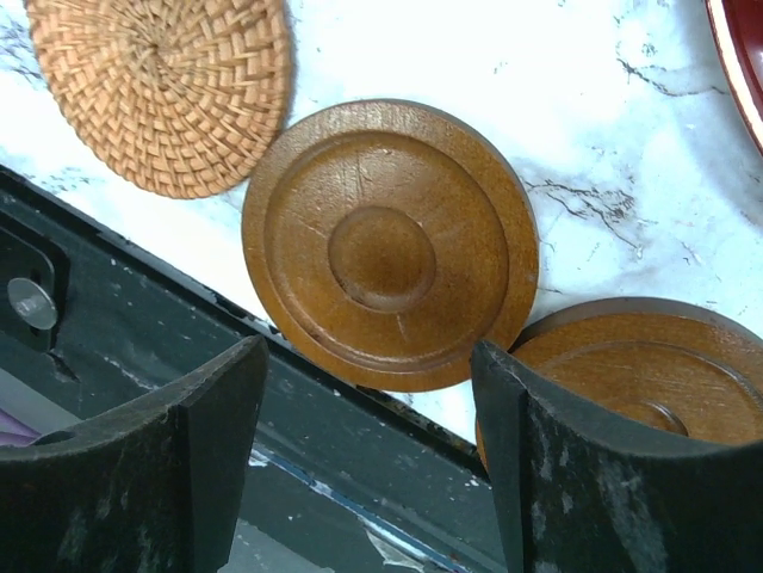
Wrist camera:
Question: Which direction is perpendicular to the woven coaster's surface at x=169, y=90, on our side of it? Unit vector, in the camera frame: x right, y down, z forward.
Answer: (-0.29, 0.41, -0.87)

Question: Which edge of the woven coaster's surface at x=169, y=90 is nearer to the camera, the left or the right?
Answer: Right.

